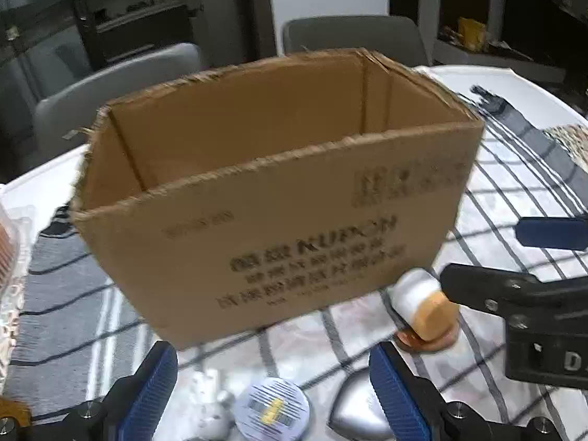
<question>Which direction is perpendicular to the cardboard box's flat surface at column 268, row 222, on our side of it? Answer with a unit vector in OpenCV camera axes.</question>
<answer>(0.31, 0.67, -0.67)</answer>
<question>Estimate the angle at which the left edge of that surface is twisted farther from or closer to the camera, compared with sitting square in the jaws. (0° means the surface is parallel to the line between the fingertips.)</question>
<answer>closer by 15°</answer>
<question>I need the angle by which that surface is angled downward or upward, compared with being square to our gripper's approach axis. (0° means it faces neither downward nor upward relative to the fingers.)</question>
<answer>down by 36°</answer>
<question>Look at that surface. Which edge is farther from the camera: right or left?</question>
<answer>right</answer>
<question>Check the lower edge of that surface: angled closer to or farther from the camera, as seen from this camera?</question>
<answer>farther</answer>
